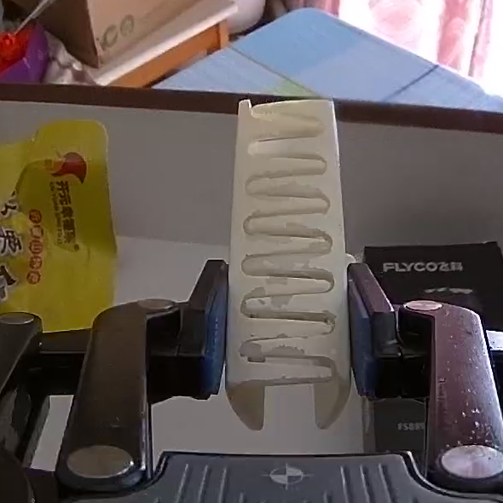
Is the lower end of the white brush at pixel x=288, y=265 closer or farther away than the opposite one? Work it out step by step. Ends: lower x=288, y=429; upper x=288, y=100
Axis, upper to lower (right, down, forward): x=-0.03, y=0.87, z=-0.48
Result: Closer.
